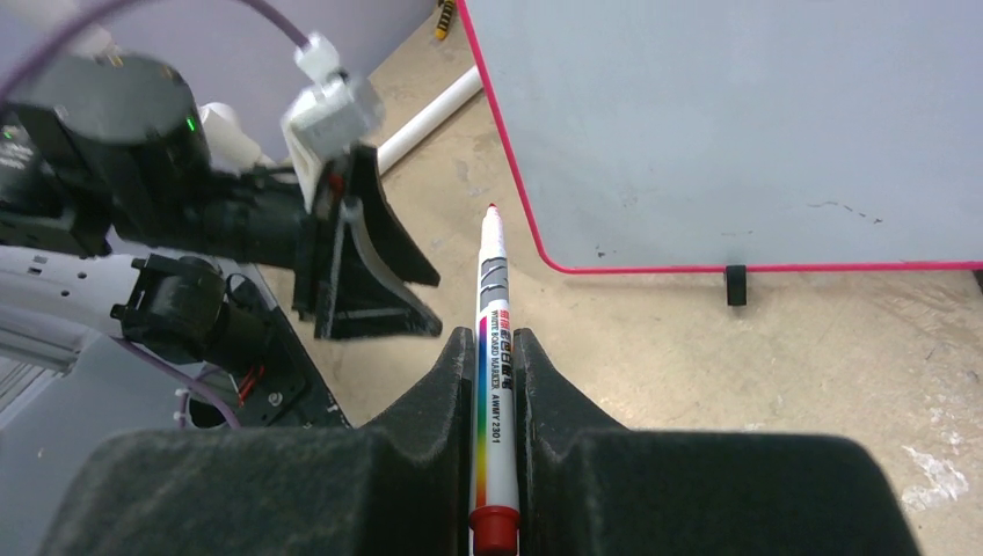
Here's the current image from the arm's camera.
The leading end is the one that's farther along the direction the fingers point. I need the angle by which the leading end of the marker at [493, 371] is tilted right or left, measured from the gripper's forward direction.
1° left.
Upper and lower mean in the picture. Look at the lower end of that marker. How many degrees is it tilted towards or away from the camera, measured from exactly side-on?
55° towards.
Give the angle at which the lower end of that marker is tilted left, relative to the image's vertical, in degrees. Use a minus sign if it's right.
0
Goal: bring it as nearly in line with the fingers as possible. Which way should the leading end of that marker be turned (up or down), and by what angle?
Turn it 14° up.
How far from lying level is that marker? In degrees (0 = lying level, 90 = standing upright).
26°.
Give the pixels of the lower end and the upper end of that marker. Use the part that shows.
[494, 555] and [492, 205]
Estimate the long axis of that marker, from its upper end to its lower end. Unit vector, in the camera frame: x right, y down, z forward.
(0.00, 0.53, -0.85)
